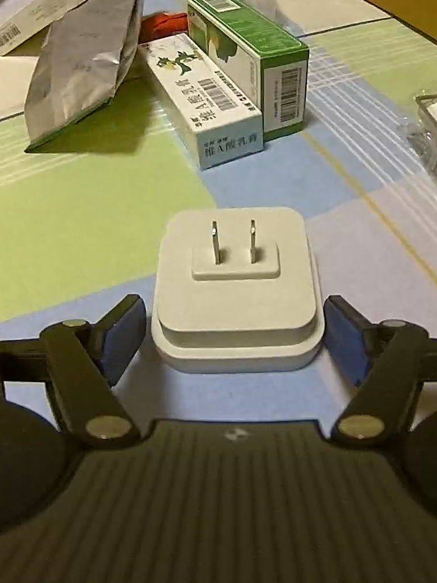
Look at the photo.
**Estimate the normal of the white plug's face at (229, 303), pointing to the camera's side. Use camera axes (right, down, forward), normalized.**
(-0.06, -0.50, -0.86)

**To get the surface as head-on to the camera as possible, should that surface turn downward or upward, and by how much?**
turn it 29 degrees down

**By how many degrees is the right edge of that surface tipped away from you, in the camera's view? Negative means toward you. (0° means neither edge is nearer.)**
-2

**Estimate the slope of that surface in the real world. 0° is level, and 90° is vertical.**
0 degrees

